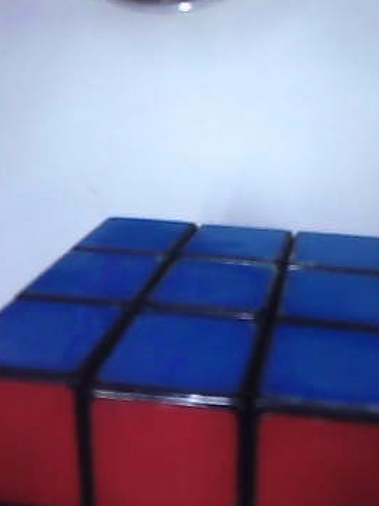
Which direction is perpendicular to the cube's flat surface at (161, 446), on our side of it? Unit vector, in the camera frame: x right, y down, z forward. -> (-0.23, 0.38, -0.90)
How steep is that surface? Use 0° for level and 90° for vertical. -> 49°.
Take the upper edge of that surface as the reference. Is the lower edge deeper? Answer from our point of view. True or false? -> True.
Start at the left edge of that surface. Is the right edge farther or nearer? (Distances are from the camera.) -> Nearer.
